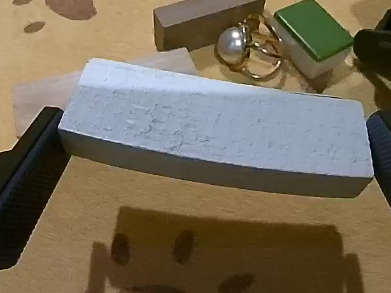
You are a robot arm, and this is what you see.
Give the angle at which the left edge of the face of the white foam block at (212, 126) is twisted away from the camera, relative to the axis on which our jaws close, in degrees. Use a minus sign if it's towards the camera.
-4

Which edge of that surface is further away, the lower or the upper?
Upper.

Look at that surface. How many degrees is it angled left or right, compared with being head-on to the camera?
Right by 5°.

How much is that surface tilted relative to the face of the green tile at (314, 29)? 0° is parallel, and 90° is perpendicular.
2°.

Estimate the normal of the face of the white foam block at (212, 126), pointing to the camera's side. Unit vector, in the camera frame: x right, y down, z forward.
[0.04, -0.45, -0.89]

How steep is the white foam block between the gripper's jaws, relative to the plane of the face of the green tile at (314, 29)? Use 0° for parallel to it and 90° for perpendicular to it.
1°.

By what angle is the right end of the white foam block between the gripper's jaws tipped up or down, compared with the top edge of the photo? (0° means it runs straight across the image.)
Down by 9°.

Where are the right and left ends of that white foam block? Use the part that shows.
(376, 150) and (64, 103)

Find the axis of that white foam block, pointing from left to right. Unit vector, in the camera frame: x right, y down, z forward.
[0.99, 0.16, -0.04]

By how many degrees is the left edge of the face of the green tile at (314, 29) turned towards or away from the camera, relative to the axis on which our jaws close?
Towards by 5°.

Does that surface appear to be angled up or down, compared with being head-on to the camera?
Up.

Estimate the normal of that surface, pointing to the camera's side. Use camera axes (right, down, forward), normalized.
[0.06, -0.43, -0.90]

